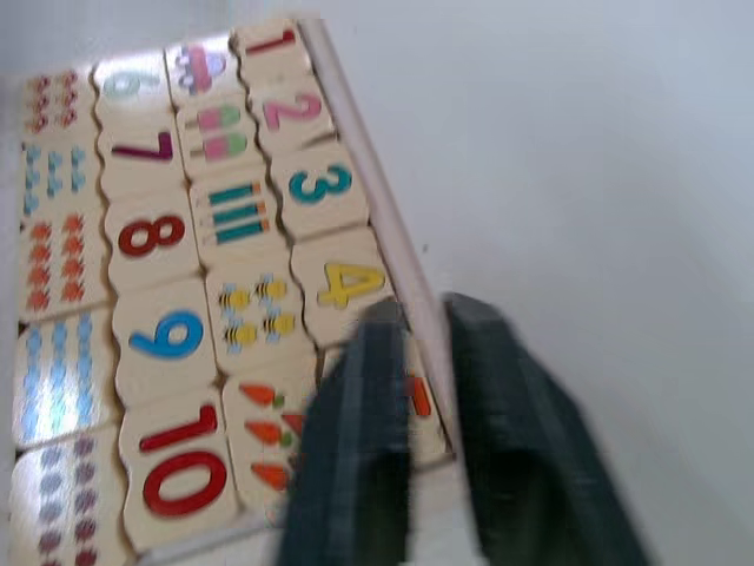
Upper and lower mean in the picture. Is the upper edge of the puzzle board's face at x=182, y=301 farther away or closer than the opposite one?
Farther away
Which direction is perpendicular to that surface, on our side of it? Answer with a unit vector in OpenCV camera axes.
(-0.02, -0.41, -0.91)
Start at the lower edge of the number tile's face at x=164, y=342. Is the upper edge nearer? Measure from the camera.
No
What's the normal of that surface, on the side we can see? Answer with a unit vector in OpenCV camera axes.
(-0.02, -0.41, -0.91)
